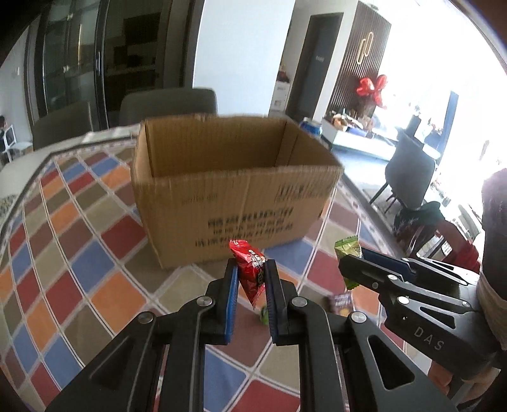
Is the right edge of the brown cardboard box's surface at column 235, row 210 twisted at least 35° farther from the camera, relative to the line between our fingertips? nope
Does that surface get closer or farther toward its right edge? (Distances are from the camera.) farther
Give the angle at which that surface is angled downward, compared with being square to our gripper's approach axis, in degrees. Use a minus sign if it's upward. 36
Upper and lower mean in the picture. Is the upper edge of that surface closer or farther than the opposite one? closer
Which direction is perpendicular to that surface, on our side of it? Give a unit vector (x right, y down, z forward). [0.35, 0.71, -0.61]
